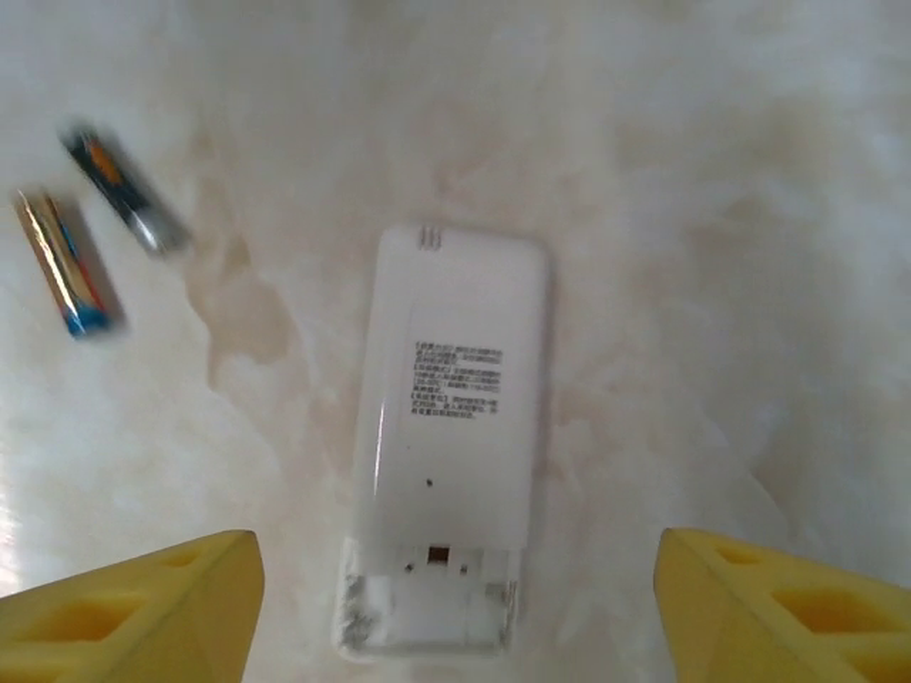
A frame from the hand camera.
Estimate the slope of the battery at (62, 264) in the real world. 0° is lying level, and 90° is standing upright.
3 degrees
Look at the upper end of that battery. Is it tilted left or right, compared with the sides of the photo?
Left
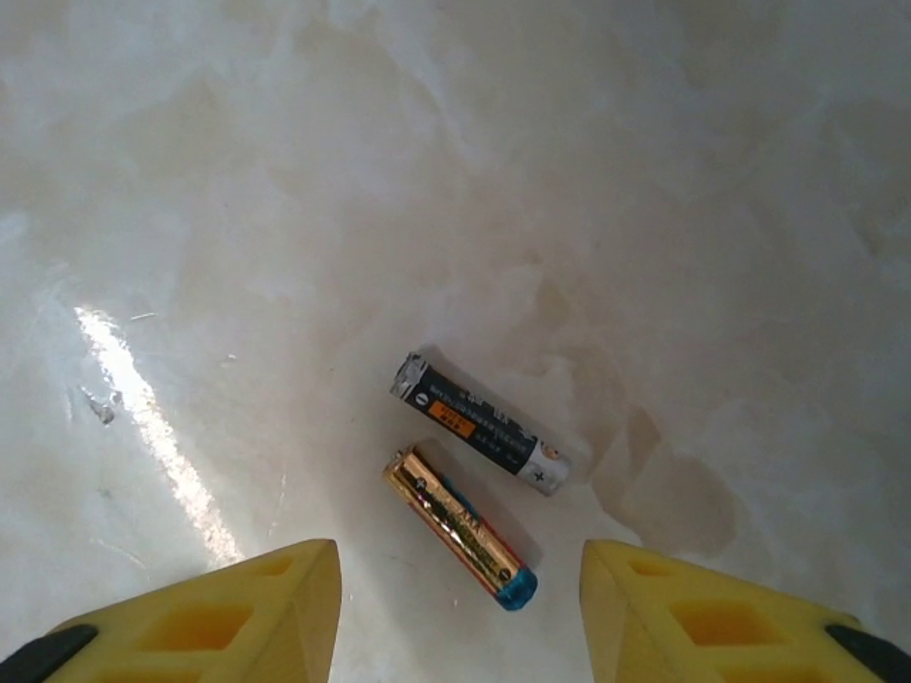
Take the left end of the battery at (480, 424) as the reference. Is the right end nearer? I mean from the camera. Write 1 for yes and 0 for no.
0
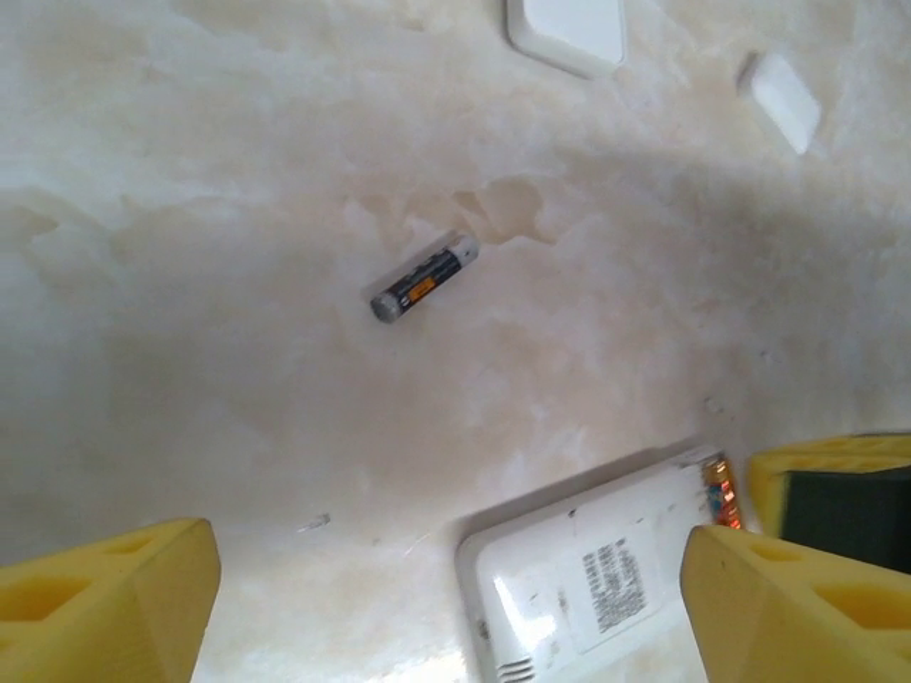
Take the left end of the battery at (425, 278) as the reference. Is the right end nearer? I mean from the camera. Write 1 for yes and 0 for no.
0
